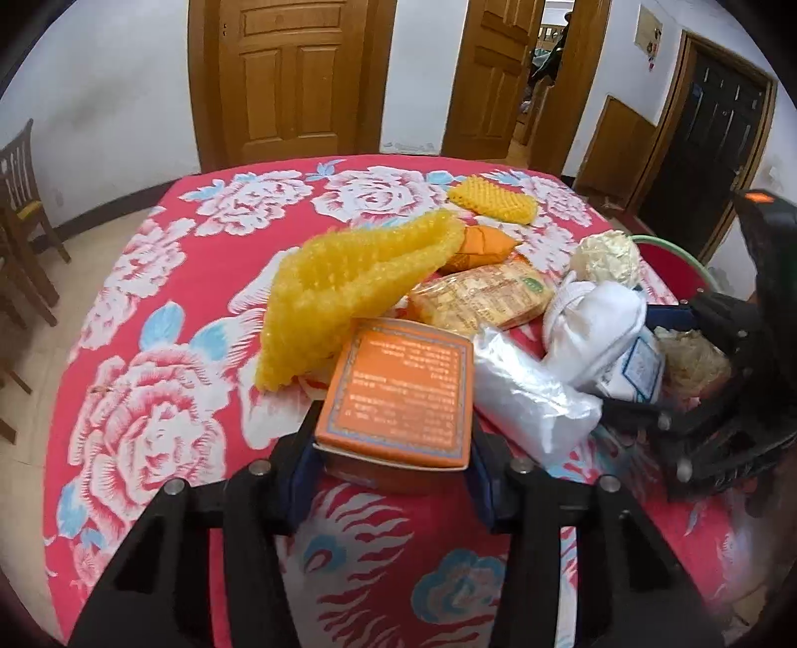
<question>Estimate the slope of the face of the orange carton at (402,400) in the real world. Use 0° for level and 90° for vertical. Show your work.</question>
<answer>Normal (right, down, forward): [0.14, -0.64, -0.76]
Up: [0.12, -0.65, -0.75]
Result: 2°.</answer>
